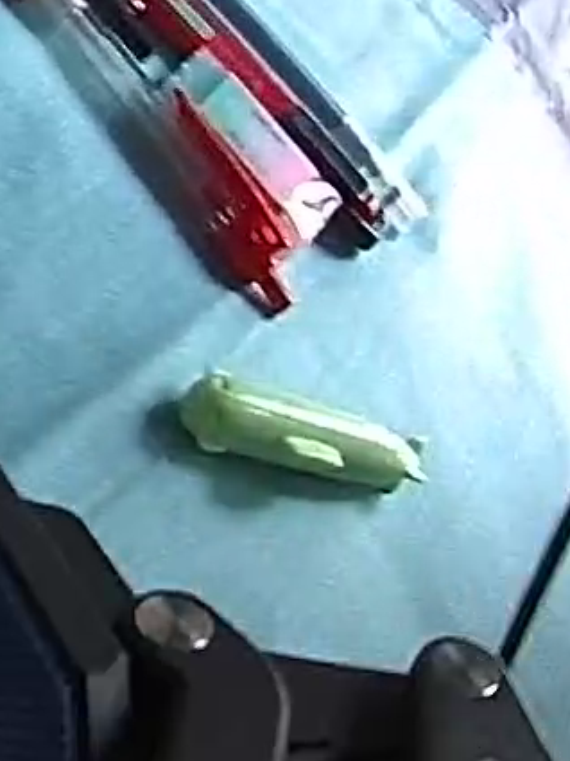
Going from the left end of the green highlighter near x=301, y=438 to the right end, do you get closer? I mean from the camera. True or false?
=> False
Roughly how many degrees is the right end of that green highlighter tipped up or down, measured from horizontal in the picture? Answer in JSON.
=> {"direction": "down", "degrees": 15}
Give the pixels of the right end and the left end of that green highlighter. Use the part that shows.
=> x=424, y=471 and x=177, y=403
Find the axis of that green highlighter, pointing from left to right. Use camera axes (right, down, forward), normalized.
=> (0.74, 0.23, 0.63)
